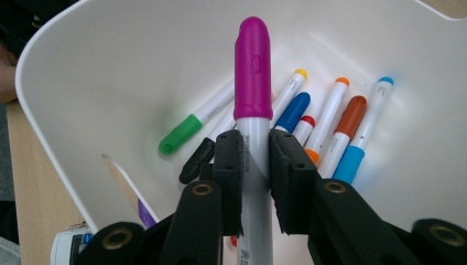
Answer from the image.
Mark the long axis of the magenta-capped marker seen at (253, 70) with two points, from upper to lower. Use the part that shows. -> (254, 16) and (252, 119)
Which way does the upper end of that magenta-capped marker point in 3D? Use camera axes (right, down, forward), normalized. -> [0.03, -0.99, 0.12]
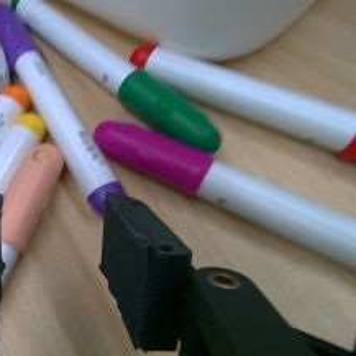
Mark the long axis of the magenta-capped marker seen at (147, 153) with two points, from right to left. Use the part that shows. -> (204, 179) and (95, 129)
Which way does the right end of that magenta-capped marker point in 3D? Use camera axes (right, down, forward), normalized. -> [0.89, 0.46, -0.01]
